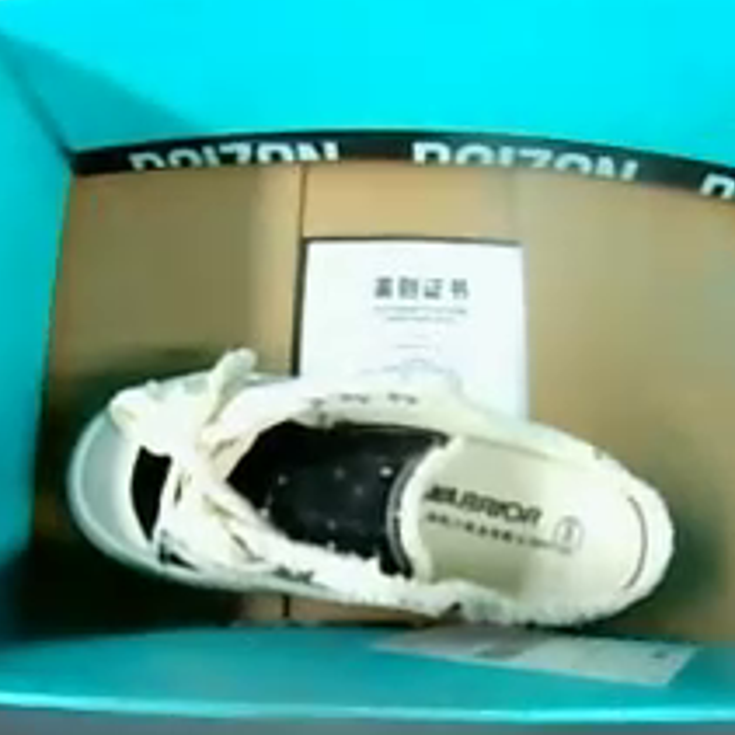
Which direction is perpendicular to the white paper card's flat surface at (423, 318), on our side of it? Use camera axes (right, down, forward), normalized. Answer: (-0.09, -0.29, -0.95)
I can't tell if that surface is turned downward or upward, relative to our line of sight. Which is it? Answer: Up
